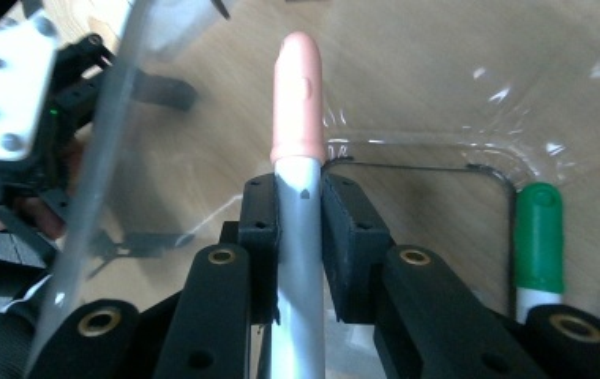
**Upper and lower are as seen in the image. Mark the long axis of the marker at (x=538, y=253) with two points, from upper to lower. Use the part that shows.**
(x=543, y=183) and (x=533, y=325)

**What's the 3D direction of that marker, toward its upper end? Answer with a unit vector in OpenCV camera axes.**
(0.18, -0.97, 0.18)

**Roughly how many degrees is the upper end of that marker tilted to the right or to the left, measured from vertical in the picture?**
4 degrees right

